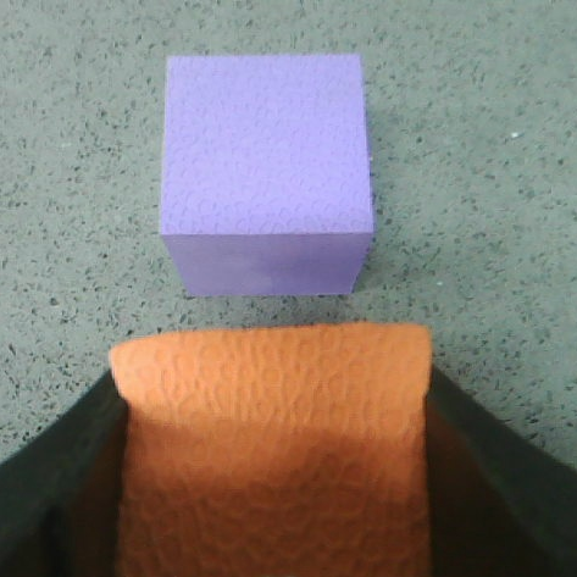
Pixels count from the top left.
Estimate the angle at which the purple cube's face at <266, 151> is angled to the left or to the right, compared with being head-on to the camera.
2° left.
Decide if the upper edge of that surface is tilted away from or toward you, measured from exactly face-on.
Away.
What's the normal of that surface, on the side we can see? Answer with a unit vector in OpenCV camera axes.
x=0.01, y=-0.31, z=-0.95
